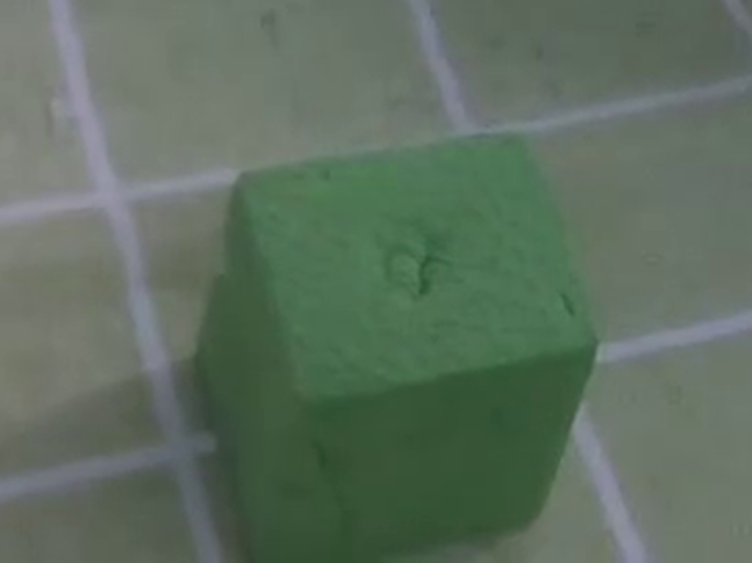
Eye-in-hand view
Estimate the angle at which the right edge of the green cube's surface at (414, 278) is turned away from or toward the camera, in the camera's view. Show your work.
Normal (right, down, forward): [0.15, -0.60, -0.79]
Result: Away from the camera by 12 deg.

